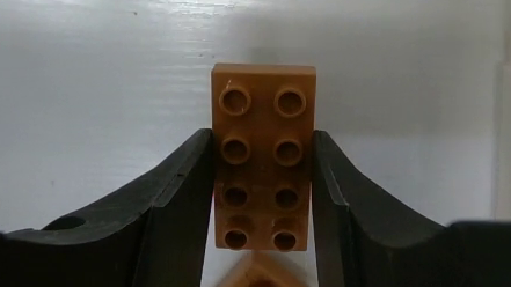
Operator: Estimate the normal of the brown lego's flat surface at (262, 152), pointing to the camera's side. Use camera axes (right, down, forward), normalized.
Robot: (-0.02, 0.31, -0.95)
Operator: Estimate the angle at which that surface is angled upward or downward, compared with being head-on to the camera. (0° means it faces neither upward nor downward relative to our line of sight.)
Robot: Downward by 19 degrees.
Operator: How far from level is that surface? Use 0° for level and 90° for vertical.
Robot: 5 degrees.
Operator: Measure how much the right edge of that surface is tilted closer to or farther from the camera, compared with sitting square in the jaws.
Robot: Farther from the camera by 2 degrees.
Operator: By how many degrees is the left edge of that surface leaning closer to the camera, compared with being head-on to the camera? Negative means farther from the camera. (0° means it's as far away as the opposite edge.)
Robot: -1
